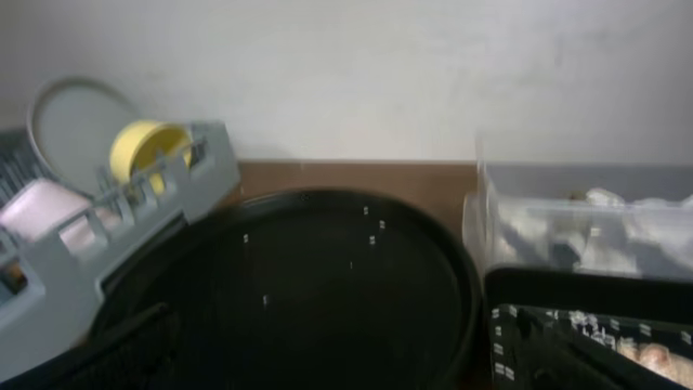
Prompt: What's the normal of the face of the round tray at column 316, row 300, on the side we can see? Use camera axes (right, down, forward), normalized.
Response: (-0.09, -0.87, -0.48)

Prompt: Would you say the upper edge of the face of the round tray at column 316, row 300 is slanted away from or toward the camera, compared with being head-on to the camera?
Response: away

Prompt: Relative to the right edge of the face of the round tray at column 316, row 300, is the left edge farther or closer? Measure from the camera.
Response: farther

